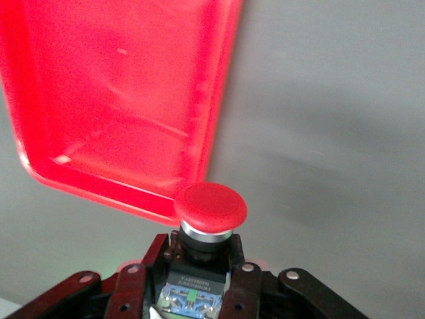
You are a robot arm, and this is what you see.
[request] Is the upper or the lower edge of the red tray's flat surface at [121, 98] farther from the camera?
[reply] lower
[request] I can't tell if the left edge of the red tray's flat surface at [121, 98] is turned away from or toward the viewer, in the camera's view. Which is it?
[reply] away
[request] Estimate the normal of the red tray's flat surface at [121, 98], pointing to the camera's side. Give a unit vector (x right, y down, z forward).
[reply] [-0.23, 0.46, -0.85]
